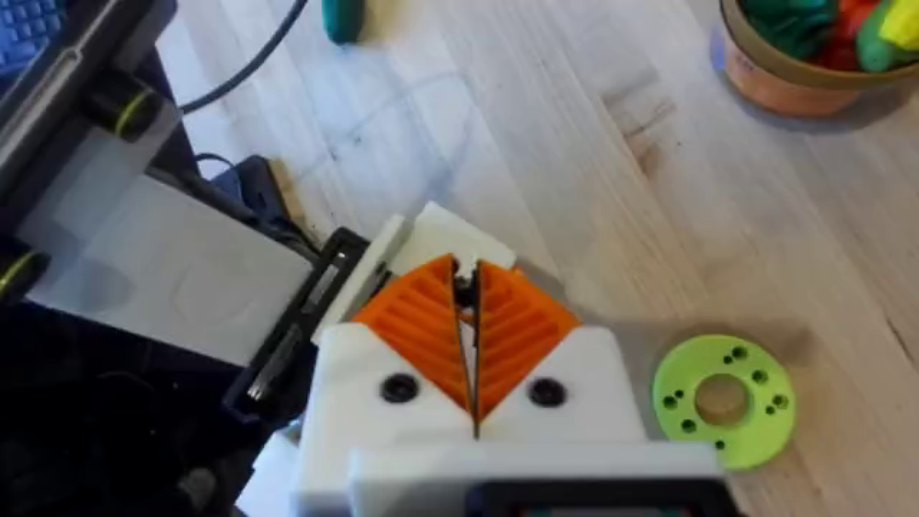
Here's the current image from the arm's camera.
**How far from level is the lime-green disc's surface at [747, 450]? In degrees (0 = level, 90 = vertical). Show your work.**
Normal (right, down, forward): (-0.27, -0.11, -0.96)
Up: (-0.26, -0.11, -0.96)
Result: 1 deg

